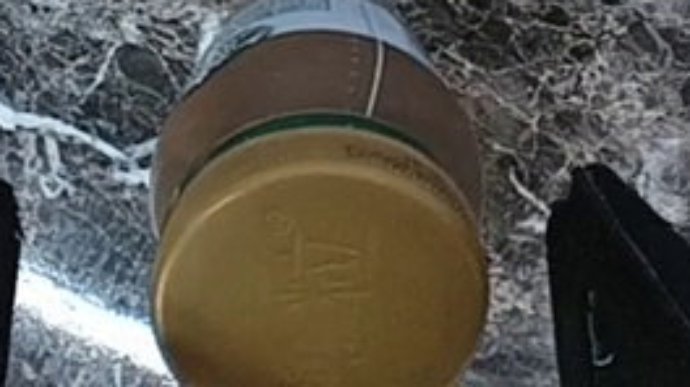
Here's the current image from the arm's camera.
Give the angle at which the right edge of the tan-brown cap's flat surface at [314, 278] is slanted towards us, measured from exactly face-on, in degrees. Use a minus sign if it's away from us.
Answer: -2
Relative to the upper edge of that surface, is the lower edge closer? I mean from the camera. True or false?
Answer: false
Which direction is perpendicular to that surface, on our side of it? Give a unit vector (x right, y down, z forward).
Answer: (0.06, 0.26, -0.96)
